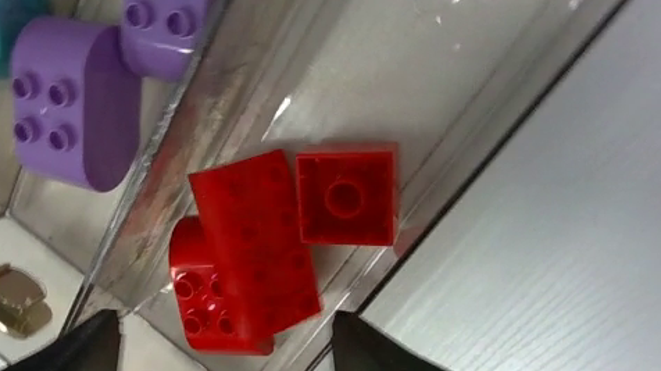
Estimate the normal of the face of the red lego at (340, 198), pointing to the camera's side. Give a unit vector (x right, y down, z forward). [-0.17, 0.28, -0.95]
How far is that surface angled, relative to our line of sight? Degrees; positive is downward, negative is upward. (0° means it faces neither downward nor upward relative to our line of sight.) 17
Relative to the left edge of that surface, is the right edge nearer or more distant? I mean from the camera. Nearer.
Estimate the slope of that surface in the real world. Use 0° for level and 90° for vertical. 3°.
